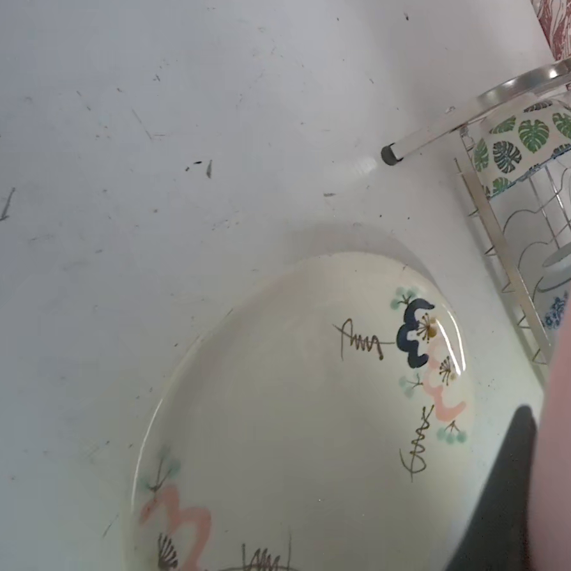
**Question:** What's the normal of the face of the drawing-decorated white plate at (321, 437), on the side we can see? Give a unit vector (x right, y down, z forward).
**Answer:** x=0.41, y=-0.07, z=-0.91

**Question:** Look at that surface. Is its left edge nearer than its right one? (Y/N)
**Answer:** Y

